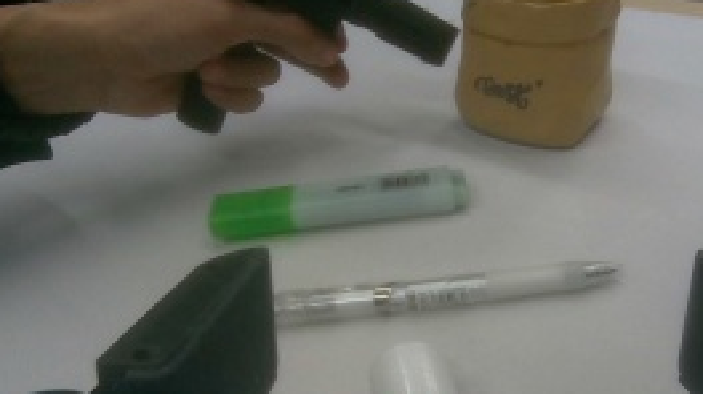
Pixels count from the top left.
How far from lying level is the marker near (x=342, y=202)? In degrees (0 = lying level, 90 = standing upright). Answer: 1°
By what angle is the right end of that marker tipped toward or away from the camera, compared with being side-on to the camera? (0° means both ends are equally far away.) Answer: toward by 6°
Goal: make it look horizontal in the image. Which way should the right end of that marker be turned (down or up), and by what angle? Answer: turn it down by 7°
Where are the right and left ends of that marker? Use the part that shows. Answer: (x=467, y=187) and (x=210, y=219)
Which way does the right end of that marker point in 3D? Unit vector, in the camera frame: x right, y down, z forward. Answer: x=0.99, y=-0.13, z=-0.08
